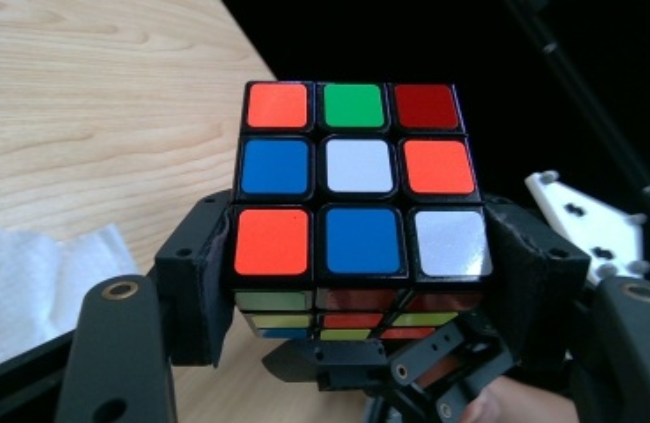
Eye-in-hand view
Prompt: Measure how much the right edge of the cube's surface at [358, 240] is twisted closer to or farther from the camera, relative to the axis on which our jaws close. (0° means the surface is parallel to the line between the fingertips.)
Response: Farther from the camera by 1°

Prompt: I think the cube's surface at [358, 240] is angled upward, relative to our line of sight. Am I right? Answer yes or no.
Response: Yes

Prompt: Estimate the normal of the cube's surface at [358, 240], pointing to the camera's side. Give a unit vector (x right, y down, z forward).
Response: [0.05, -0.46, -0.89]

